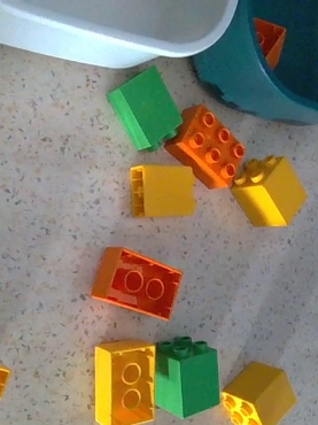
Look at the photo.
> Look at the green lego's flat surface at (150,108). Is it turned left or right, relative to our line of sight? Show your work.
Normal (right, down, forward): [0.57, -0.04, -0.82]
Result: Right
